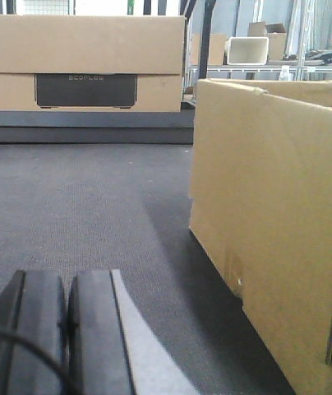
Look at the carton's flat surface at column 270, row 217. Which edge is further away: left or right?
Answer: the left edge
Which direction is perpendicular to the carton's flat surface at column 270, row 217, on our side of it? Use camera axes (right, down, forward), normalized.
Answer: x=-0.98, y=0.04, z=-0.21
